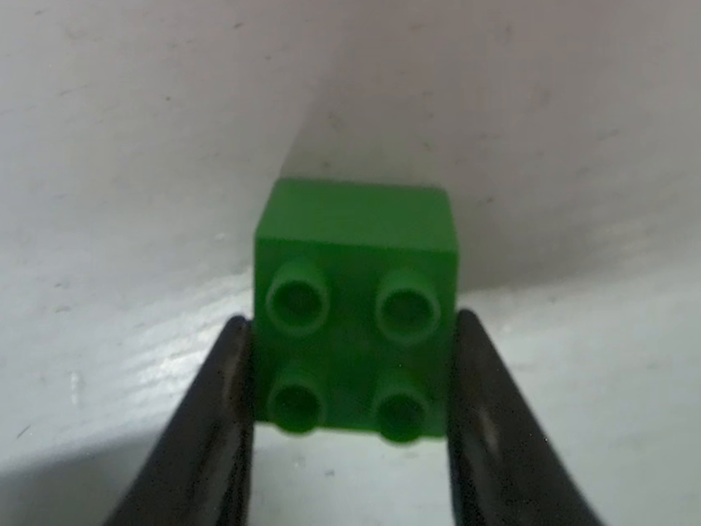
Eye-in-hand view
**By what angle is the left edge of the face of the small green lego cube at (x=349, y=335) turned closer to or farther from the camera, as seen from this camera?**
3° farther.

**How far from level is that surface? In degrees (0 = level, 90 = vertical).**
7°.

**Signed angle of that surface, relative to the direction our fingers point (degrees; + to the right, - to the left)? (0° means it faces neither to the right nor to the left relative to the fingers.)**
-2

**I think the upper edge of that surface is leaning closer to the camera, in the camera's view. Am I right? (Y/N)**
Y

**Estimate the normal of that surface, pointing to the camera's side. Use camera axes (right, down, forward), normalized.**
x=-0.04, y=0.42, z=-0.90

